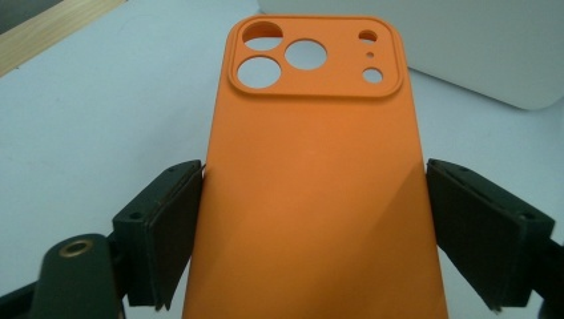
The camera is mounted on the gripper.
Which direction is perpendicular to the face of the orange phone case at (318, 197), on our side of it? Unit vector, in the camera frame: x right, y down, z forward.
x=-0.01, y=-0.38, z=-0.92
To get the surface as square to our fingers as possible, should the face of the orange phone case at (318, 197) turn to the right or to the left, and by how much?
turn it 1° right
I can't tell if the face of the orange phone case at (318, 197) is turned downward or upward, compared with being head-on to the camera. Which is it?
up
